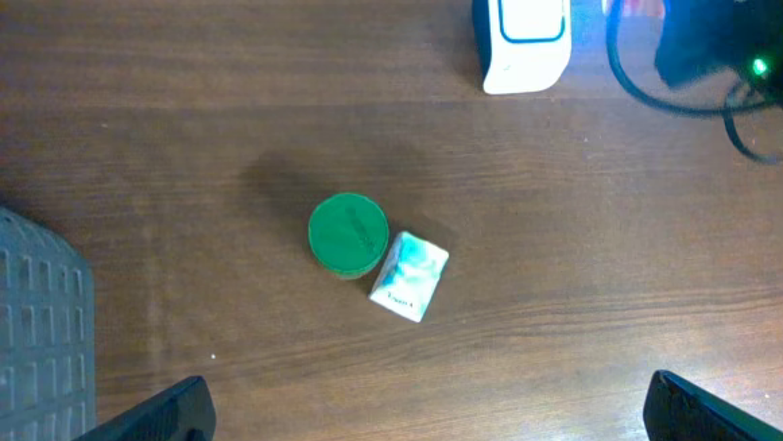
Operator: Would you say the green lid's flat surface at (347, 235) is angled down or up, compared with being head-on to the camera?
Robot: Up
